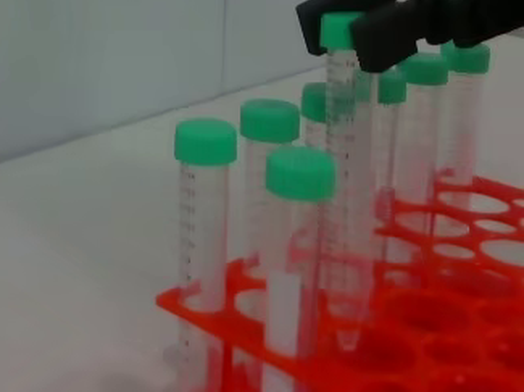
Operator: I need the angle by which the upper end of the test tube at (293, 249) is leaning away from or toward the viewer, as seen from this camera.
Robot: toward by 26°
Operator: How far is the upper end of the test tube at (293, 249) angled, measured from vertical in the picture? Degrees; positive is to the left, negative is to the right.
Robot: -5
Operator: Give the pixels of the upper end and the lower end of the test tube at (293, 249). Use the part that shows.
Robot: (301, 147) and (284, 356)
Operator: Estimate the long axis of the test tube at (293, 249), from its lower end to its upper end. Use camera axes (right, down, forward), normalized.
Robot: [0.09, -0.92, -0.39]
